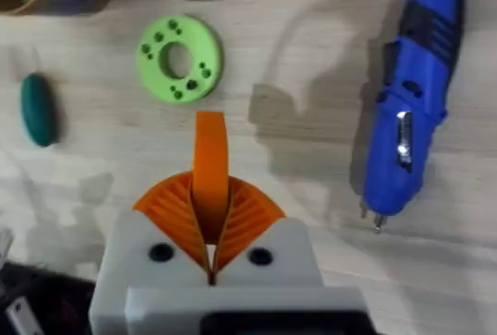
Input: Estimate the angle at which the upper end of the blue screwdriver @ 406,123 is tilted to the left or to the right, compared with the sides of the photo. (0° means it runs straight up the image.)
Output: to the right by 15 degrees
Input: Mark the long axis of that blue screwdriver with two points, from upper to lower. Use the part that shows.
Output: 440,0 and 377,231
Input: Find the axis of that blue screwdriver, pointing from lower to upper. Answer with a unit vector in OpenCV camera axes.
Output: x=0.15, y=-0.95, z=-0.26
